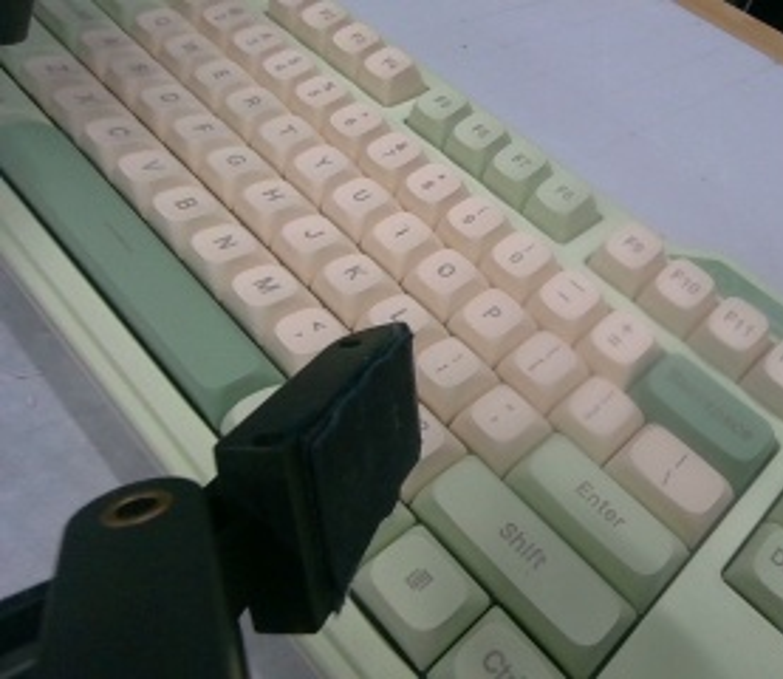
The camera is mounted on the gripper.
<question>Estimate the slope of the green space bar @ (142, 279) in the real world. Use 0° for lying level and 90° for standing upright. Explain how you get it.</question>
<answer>Ends: lower (248, 404); upper (7, 123)
Axis, upper to lower (right, down, forward): [0.59, 0.62, -0.52]
Up: [-0.07, -0.61, -0.79]
Result: 0 degrees</answer>
